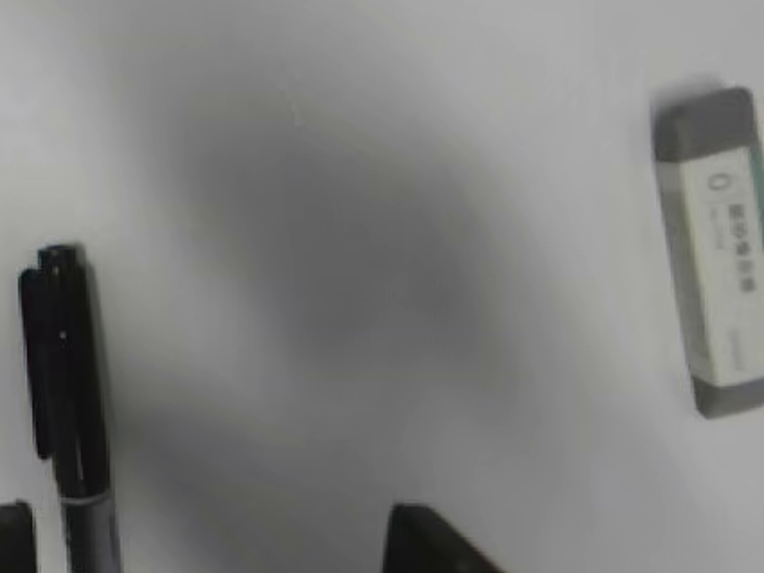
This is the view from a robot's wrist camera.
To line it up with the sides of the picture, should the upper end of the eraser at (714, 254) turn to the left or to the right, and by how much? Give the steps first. Ends: upper (699, 93); lower (730, 415)
Result: turn it right by 5°
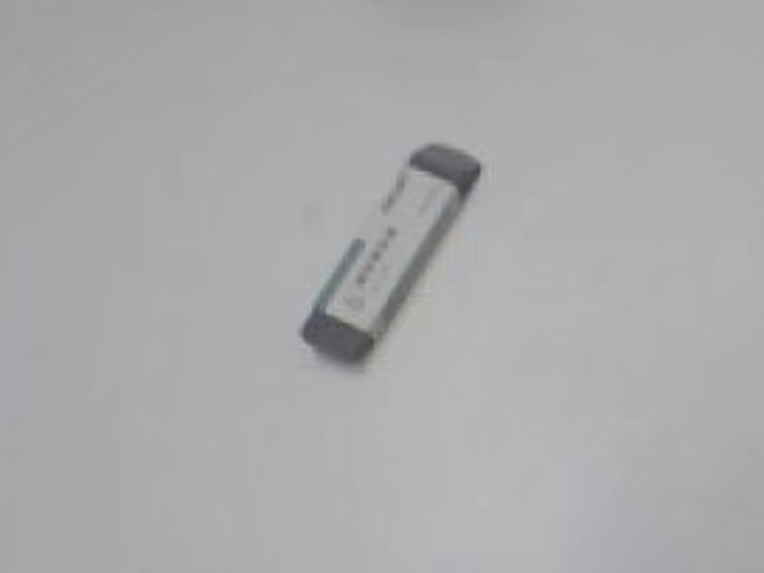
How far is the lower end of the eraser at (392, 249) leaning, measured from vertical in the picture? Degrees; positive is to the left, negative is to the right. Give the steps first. Ends: lower (326, 353); upper (457, 147)
Result: 32
